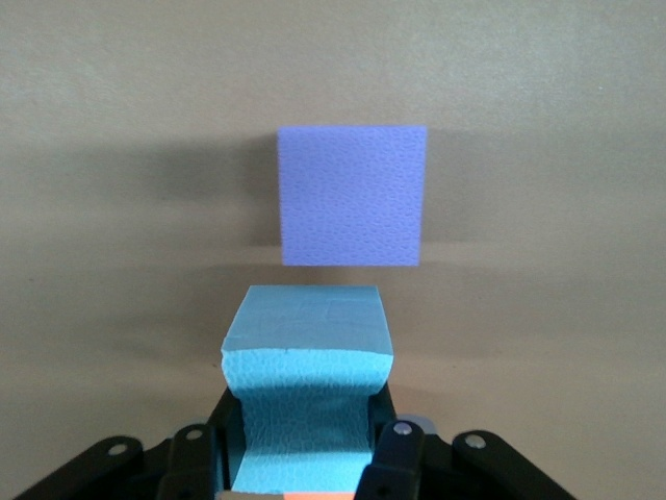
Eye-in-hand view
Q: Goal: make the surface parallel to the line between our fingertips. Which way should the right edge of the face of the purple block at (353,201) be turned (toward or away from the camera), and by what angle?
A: turn it 2 deg away from the camera
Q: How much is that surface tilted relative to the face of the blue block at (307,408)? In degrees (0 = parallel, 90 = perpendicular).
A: 4 deg
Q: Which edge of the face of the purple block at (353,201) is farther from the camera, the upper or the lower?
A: the lower edge
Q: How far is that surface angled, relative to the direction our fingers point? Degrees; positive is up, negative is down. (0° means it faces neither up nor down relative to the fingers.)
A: -11
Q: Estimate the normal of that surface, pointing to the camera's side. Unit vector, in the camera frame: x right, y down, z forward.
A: (-0.03, 0.29, -0.96)
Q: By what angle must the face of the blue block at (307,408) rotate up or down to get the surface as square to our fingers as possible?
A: turn it 7 deg up
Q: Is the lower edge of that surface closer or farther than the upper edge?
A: farther
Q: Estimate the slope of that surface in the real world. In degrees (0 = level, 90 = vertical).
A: 5 deg
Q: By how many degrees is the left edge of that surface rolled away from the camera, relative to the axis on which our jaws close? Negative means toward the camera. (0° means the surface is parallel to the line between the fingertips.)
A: 1
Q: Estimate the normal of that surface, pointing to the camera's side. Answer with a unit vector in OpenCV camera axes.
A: (-0.02, 0.23, -0.97)
